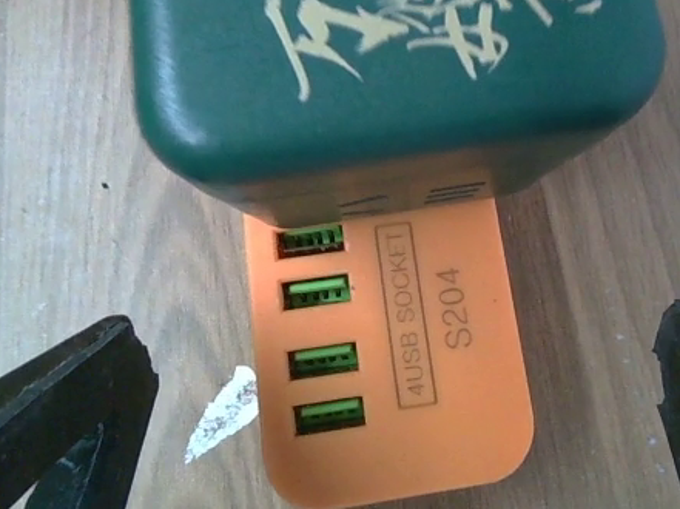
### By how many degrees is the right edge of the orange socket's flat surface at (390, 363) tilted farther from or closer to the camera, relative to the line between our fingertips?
Farther by 2 deg

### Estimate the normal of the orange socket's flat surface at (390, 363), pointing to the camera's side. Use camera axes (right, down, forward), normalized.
x=-0.08, y=-0.04, z=-1.00

